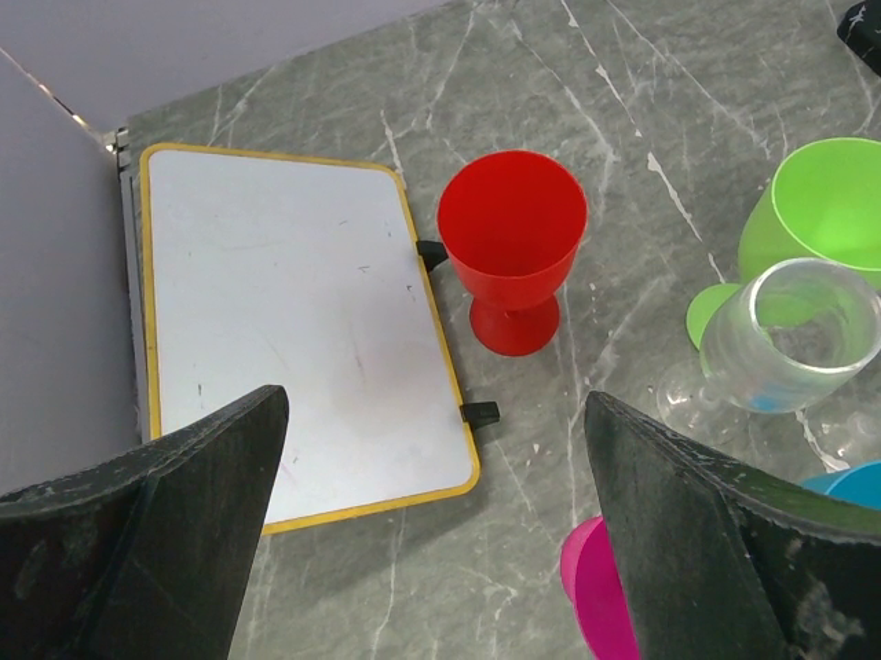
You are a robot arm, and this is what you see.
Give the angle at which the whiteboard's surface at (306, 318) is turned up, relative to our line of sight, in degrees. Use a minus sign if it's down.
29

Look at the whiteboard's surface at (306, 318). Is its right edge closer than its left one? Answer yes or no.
no

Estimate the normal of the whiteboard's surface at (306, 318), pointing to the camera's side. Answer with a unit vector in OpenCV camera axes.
x=0.40, y=-0.46, z=-0.80

